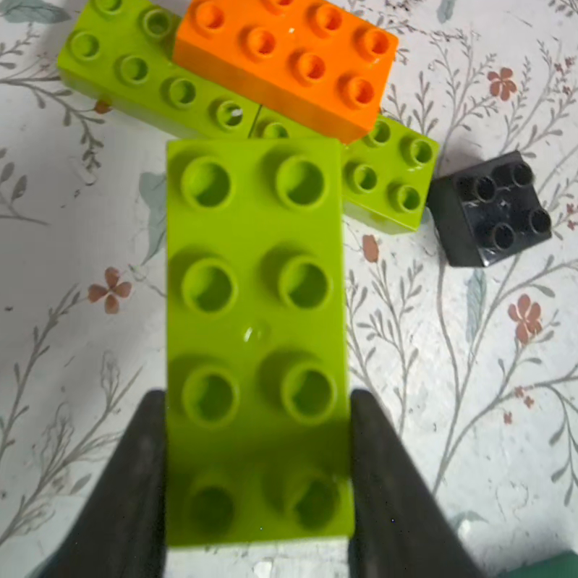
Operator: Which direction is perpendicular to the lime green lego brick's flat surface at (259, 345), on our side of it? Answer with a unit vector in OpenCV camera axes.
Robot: x=0.12, y=0.14, z=-0.98
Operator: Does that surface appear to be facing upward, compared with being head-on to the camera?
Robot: Nope
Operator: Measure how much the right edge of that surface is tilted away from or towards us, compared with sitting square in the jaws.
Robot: 5 degrees away
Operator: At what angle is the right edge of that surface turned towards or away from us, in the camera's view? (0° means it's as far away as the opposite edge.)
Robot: 4 degrees away
